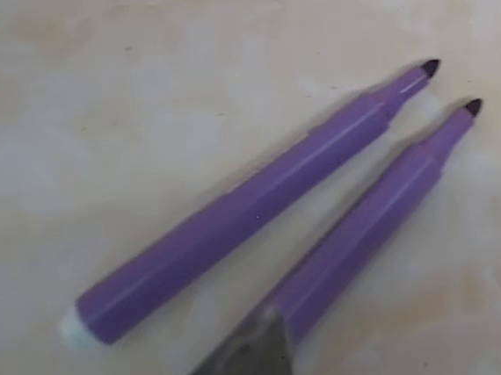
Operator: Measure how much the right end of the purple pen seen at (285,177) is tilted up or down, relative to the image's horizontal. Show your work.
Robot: Ends: right (437,60); left (84,333)
Result: up by 38°
